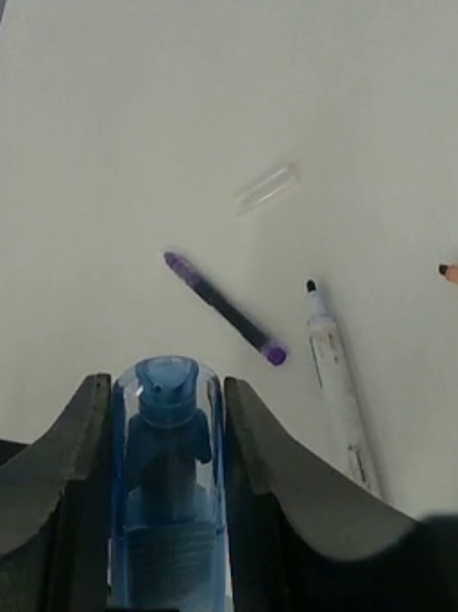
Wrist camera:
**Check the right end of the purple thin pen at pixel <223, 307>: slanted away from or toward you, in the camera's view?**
toward

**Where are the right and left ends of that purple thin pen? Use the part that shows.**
<282, 361> and <165, 253>

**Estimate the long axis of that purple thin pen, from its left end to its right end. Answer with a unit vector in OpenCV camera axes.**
(0.58, 0.53, -0.62)

